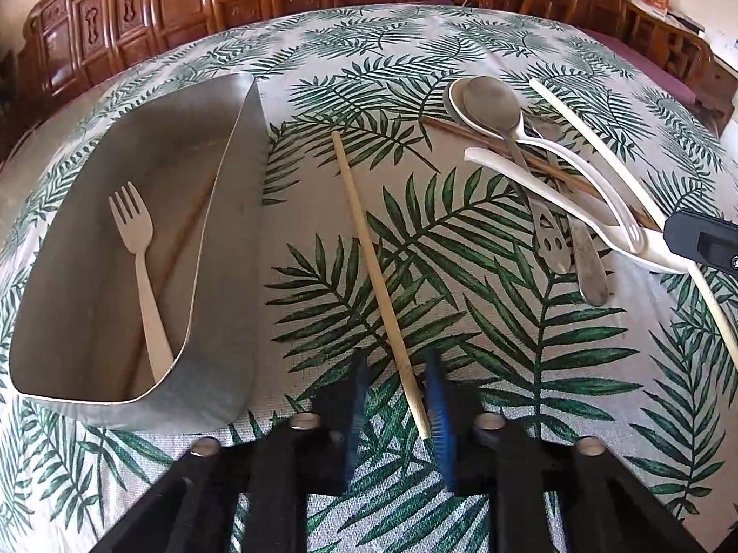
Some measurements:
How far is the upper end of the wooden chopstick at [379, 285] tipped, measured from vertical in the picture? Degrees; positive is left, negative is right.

17

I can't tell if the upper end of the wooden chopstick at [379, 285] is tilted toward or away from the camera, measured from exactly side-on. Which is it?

away from the camera

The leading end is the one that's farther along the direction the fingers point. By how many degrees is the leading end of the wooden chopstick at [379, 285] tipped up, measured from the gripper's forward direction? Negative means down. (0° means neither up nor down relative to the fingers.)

42

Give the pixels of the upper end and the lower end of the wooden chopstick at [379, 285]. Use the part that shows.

[334, 131] and [427, 438]

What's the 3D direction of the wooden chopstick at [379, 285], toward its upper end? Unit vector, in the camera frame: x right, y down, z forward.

(-0.23, -0.81, 0.53)

